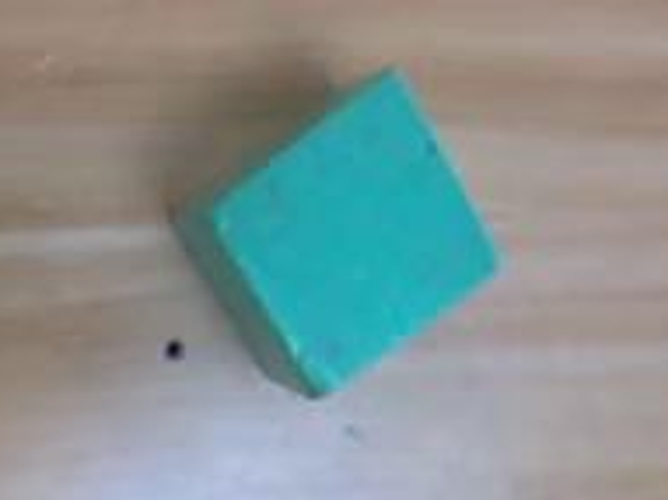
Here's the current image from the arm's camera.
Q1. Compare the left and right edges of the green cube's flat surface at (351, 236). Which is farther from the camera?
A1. Right.

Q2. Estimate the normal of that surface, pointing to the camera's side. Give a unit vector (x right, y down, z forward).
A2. x=0.24, y=-0.01, z=-0.97

